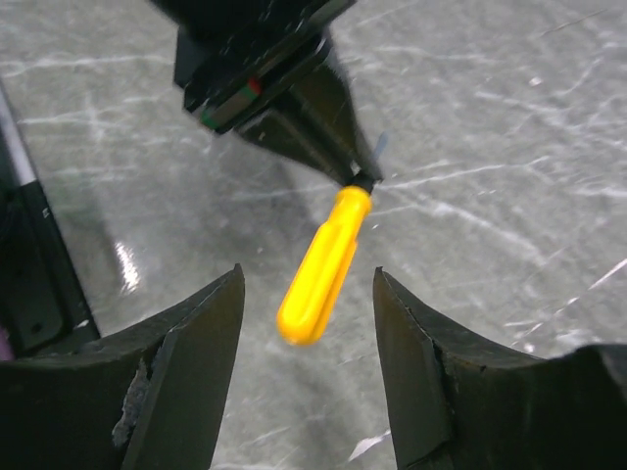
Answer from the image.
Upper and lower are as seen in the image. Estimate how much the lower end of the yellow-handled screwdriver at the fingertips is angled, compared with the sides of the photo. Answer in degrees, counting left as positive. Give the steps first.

Ends: lower <292, 344>; upper <364, 173>
Result: 23

